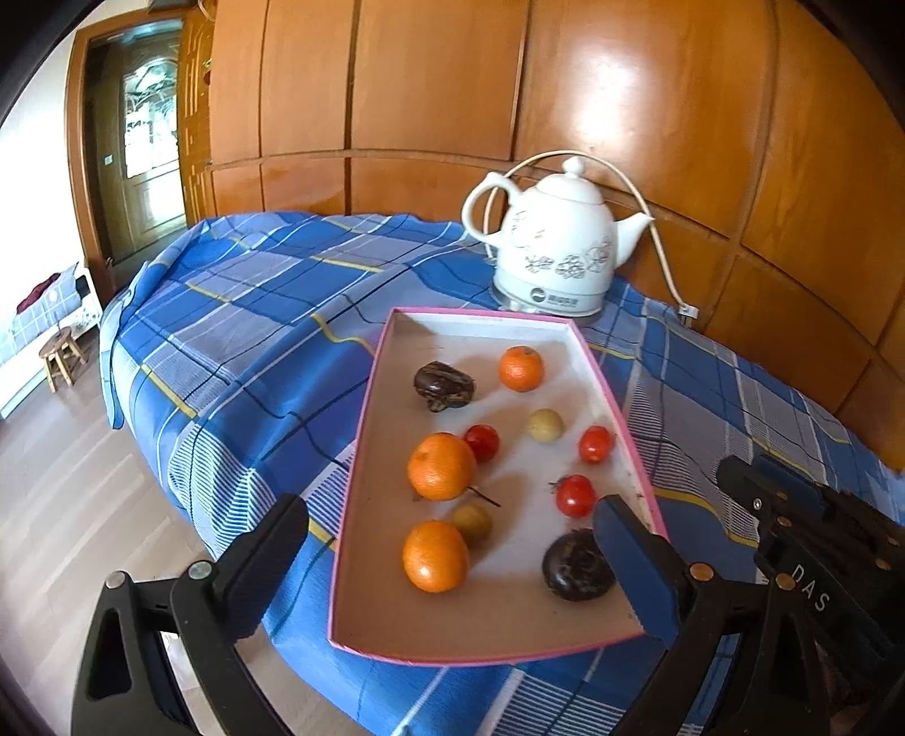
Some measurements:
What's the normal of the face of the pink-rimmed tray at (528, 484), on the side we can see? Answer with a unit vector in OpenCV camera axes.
x=0.08, y=-0.78, z=-0.62

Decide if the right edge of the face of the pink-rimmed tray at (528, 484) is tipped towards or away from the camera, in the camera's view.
away from the camera

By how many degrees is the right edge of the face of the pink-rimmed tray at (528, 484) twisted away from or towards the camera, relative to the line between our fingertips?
3 degrees away from the camera

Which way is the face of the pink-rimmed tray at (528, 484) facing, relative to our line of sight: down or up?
up

